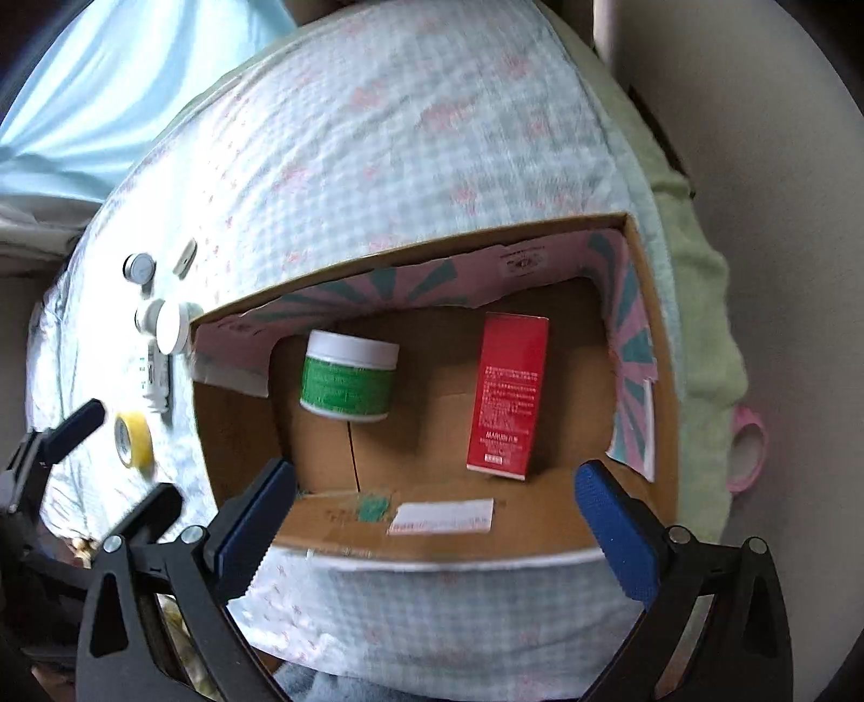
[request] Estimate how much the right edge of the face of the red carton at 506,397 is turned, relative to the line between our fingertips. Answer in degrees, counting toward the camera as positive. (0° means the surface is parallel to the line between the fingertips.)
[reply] 21
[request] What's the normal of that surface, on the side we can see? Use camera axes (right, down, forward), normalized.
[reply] x=-0.35, y=-0.03, z=-0.93
